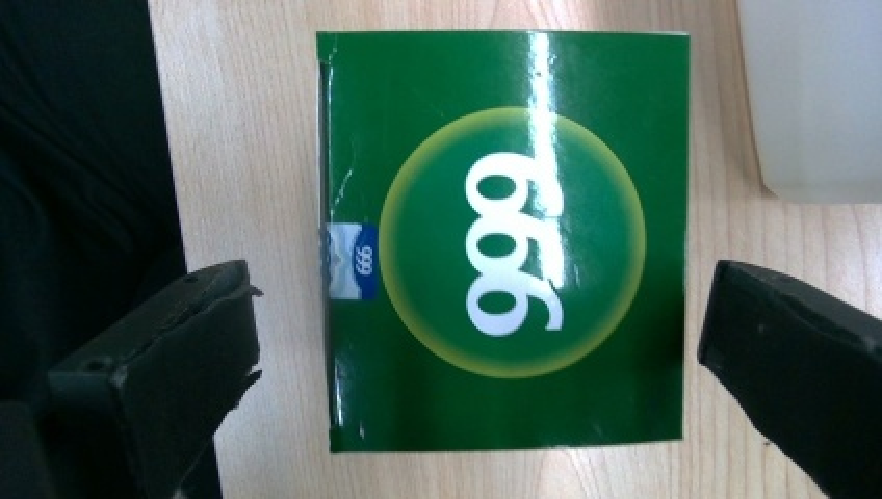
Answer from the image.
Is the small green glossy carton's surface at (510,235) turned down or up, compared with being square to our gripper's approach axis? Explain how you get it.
Normal (right, down, forward): (0.04, 0.07, -1.00)
Fingers: (-0.01, -0.31, 0.95)
Result: Up
